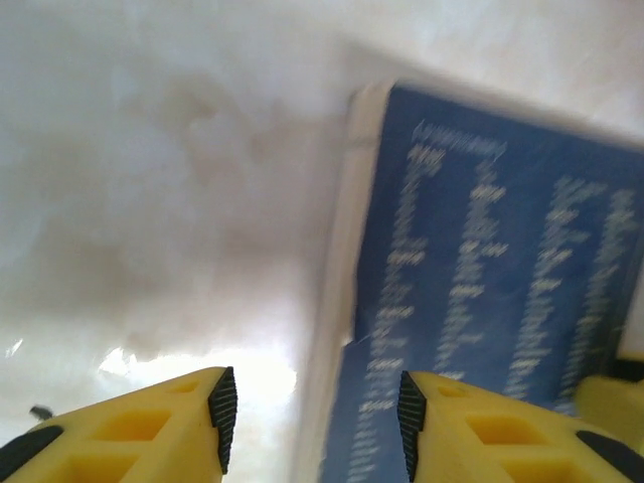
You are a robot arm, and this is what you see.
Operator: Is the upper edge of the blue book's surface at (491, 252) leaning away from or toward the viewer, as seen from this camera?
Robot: Toward.
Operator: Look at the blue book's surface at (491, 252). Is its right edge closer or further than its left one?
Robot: Further.
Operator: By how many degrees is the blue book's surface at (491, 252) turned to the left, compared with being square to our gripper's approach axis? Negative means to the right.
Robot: -18
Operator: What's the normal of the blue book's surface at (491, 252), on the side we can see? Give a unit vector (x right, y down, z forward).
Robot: x=0.31, y=0.19, z=-0.93
